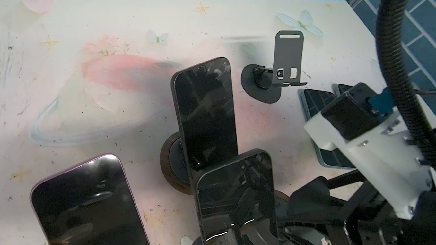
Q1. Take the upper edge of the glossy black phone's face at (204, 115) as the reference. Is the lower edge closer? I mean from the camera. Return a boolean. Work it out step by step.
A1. Normal (right, down, forward): x=0.58, y=0.24, z=-0.78
Result: False

